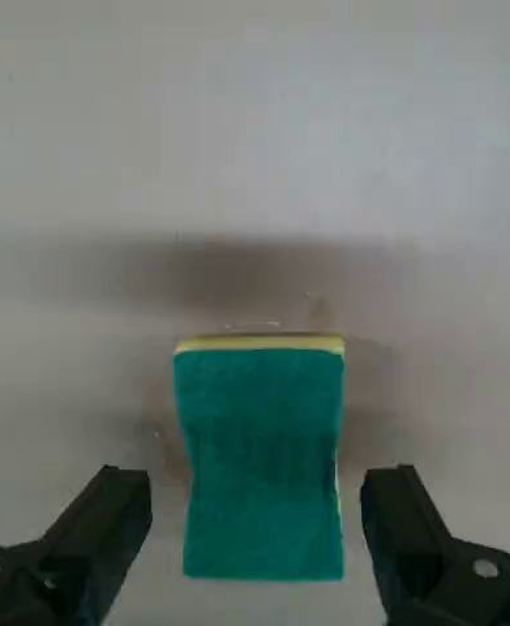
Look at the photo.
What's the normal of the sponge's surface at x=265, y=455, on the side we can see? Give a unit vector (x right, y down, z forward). (-0.10, 0.19, -0.98)
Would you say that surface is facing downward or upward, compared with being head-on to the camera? Down
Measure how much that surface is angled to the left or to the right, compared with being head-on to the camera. Left by 5 deg
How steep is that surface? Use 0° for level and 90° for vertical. 1 deg
